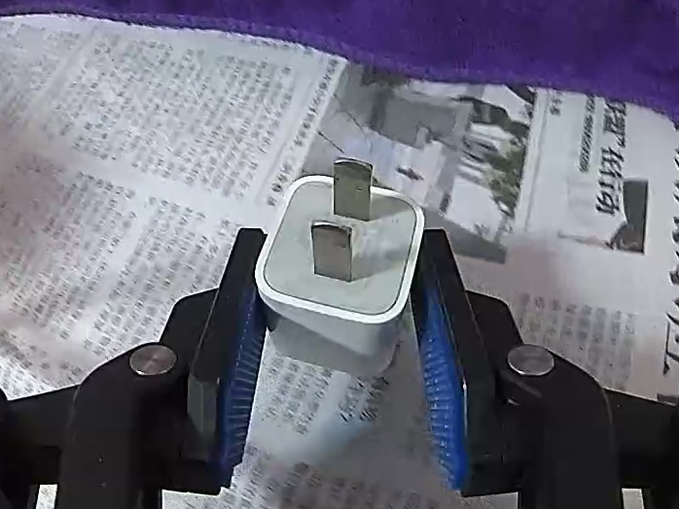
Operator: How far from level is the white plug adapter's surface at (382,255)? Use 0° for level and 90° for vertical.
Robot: 7 degrees
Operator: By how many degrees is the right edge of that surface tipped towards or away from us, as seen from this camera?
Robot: away from us by 5 degrees
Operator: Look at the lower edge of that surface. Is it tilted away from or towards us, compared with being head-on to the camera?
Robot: towards us
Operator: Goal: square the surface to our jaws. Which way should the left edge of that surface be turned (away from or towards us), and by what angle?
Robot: turn it away from us by 1 degree
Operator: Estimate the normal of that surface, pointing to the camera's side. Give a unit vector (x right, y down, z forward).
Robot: [0.01, -0.46, -0.89]
